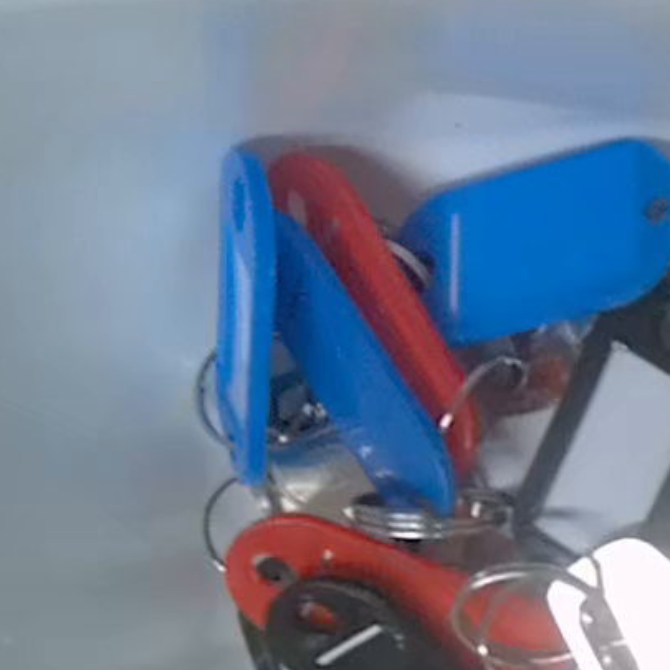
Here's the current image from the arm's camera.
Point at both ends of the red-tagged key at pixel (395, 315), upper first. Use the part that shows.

(295, 147) and (486, 465)

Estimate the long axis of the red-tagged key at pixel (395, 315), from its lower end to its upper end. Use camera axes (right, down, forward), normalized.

x=-0.48, y=-0.83, z=0.27

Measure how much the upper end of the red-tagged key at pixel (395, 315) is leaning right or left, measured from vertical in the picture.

31° left

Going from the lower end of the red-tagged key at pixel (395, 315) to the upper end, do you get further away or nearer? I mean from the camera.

further away

